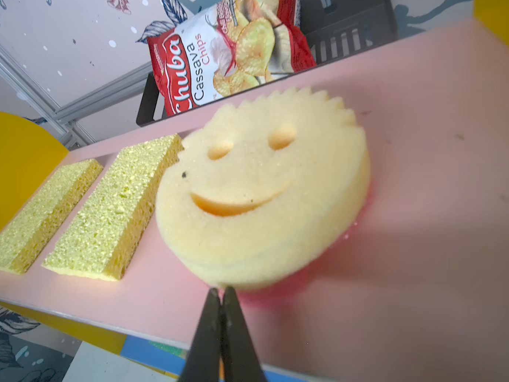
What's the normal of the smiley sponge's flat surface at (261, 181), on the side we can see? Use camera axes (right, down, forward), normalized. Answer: x=-0.35, y=-0.62, z=-0.70
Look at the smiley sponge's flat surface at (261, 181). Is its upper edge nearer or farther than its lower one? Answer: farther
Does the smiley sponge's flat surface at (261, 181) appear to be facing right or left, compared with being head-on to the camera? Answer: left
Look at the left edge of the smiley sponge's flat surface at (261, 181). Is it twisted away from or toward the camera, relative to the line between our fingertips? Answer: away
